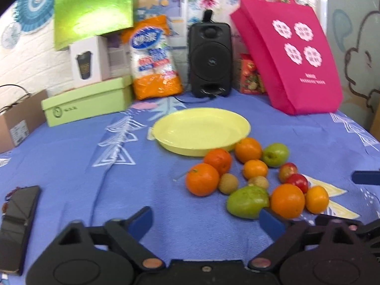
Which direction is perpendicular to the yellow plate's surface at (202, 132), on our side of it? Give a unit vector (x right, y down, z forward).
x=-0.04, y=-0.85, z=-0.53
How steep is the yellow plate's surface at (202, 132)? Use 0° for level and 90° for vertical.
0°
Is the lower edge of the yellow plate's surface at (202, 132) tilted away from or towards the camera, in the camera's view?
Towards the camera
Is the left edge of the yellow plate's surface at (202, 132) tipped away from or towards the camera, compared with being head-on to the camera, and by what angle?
0°
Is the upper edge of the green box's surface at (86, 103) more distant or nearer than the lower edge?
Nearer
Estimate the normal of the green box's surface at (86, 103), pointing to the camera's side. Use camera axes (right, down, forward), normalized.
x=0.11, y=0.45, z=-0.89
